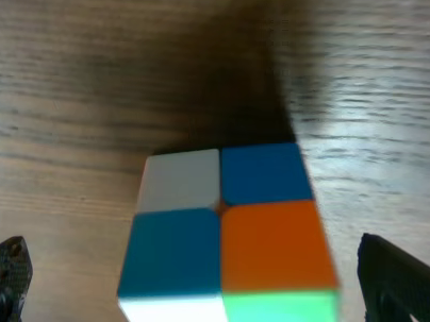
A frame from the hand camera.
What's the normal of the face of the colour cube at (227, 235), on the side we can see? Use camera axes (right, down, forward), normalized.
x=-0.13, y=-0.73, z=-0.67
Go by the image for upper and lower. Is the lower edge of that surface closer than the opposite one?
Yes
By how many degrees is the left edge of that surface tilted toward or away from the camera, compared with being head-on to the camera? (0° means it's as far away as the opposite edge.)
Away by 7 degrees
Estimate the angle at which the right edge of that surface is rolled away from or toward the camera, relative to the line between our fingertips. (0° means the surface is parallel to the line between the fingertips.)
Toward by 11 degrees
